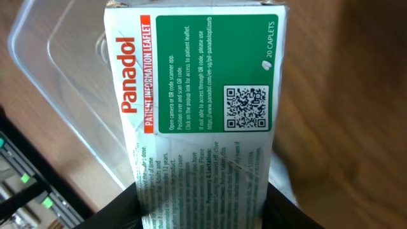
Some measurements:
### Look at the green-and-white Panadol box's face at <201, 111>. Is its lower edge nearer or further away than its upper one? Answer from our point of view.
Further away.

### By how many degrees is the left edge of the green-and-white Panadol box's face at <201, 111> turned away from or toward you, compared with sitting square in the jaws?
0°.

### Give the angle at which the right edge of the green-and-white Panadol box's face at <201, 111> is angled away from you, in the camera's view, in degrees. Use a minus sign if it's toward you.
-1

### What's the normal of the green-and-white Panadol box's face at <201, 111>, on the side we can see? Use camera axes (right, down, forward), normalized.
(0.00, 0.20, -0.98)

